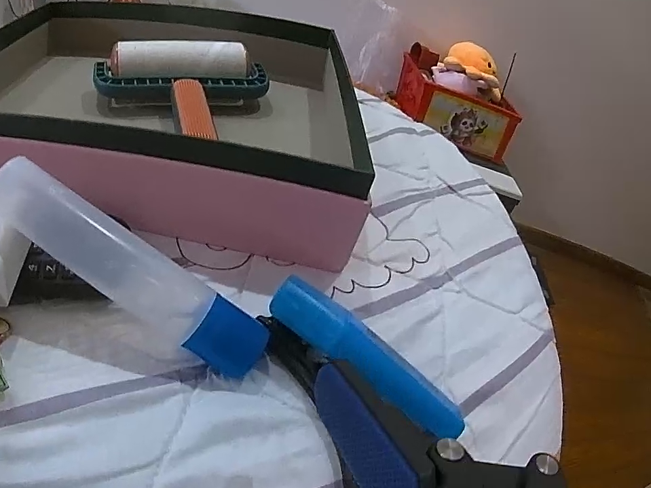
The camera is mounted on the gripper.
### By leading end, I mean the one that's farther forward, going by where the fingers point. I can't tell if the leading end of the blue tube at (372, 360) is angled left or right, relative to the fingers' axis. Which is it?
left

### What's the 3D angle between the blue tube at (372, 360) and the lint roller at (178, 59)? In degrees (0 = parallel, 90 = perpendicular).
42°

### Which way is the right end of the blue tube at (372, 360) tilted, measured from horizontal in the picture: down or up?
down

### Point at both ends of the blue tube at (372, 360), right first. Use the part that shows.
(462, 431) and (278, 288)

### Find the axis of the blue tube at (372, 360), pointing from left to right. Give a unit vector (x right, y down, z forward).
(0.82, 0.57, 0.02)

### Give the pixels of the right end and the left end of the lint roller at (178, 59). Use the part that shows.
(249, 61) and (107, 59)

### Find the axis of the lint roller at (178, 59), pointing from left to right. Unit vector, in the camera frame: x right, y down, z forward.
(0.91, -0.01, 0.42)

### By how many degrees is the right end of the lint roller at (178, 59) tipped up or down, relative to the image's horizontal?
down by 1°

